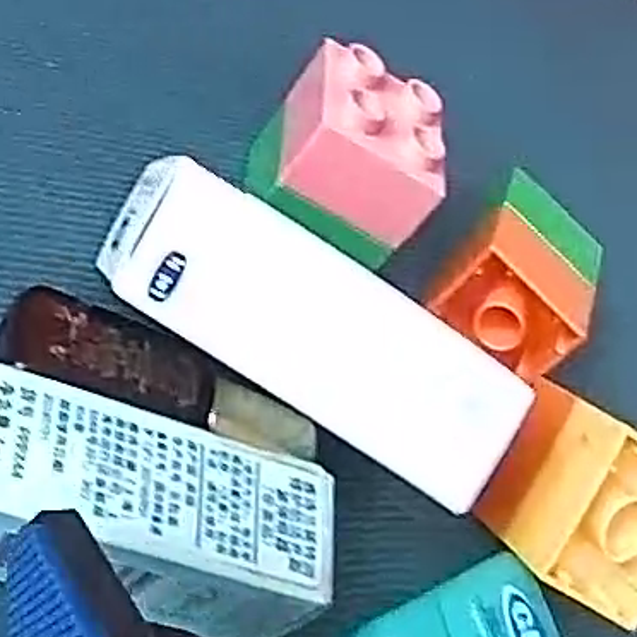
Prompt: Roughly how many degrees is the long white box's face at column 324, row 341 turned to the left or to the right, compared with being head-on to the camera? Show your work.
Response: Normal (right, down, forward): (0.27, 0.17, -0.95)
Result: to the right by 16°

